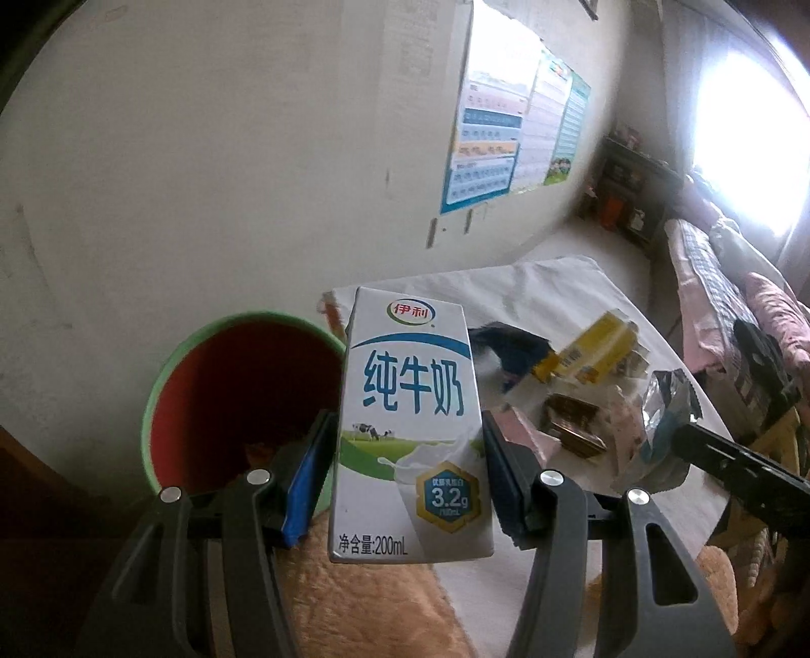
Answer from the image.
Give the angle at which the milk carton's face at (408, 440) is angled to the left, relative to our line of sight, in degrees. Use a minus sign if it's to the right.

-14

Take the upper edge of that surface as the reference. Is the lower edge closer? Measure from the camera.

Yes.

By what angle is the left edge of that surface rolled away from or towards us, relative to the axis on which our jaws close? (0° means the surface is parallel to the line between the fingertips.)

11° towards us.

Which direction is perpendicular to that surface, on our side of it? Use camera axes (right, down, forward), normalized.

x=0.21, y=-0.64, z=-0.74

